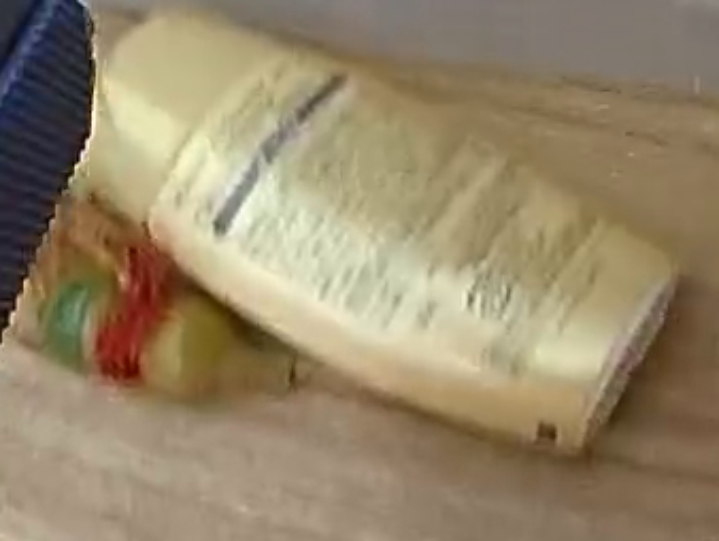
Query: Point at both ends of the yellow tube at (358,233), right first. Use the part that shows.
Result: (626,385) and (99,64)
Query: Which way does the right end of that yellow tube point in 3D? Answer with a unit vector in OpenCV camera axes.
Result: x=0.80, y=0.51, z=-0.33
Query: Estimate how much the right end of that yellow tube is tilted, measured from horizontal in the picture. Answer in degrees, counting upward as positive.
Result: -31
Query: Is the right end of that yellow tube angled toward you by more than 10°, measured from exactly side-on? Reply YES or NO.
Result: YES
